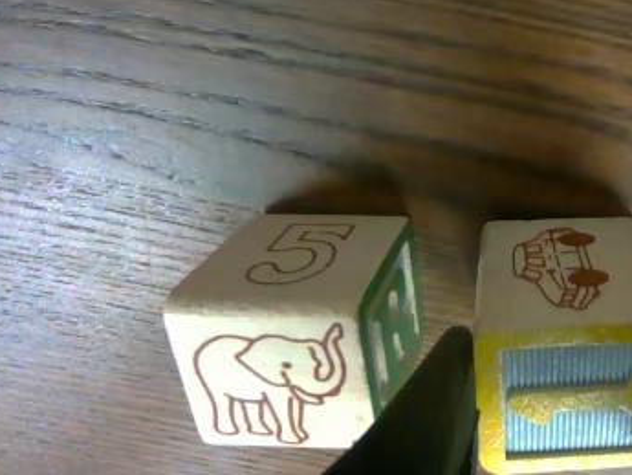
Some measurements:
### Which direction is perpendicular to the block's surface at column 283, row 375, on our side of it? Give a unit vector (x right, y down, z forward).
[-0.39, 0.44, -0.81]

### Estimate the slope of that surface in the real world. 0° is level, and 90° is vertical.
4 degrees.

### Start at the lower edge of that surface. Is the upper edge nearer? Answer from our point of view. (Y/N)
Y

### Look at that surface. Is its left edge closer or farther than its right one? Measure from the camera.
Farther.

